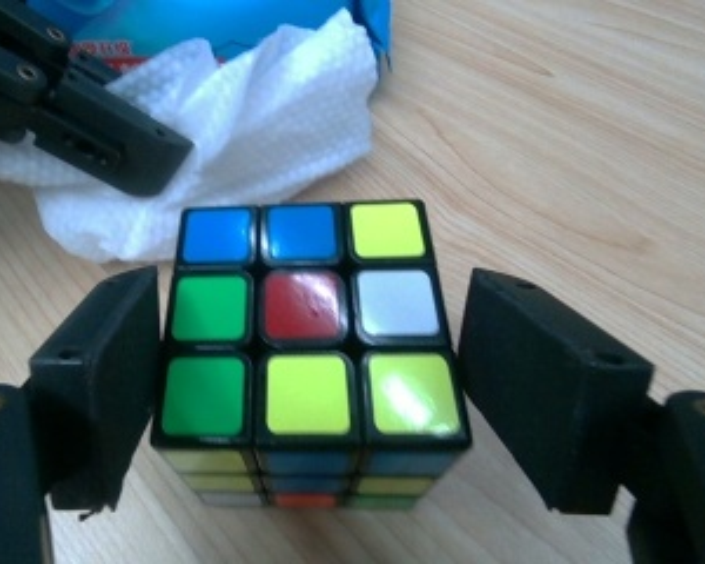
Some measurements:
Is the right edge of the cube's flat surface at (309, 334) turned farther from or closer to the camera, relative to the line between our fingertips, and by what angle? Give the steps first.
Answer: Normal (right, down, forward): [0.07, -0.53, -0.85]
Line between the fingertips: [0.98, 0.01, 0.18]
Result: Closer to the camera by 5 degrees.
